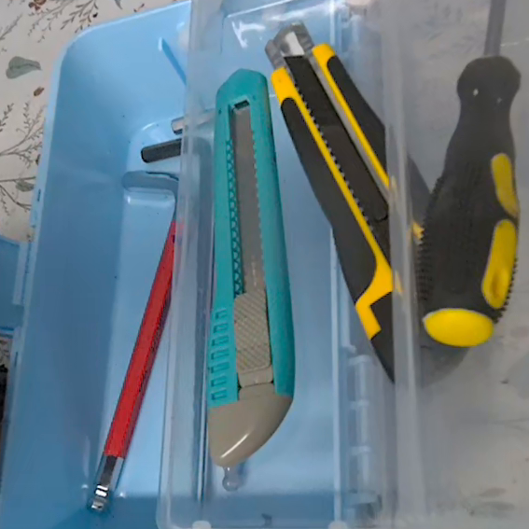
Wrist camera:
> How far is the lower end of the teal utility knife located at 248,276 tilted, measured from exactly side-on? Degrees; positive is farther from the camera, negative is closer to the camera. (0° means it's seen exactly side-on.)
-32
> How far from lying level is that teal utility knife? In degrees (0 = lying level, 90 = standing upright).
3 deg.
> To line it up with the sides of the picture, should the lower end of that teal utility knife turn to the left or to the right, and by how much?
Turn it left by 2 deg.
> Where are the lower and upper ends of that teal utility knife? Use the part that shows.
254,468 and 242,70
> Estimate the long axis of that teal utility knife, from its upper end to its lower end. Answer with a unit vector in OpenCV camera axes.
x=0.04, y=0.86, z=-0.51
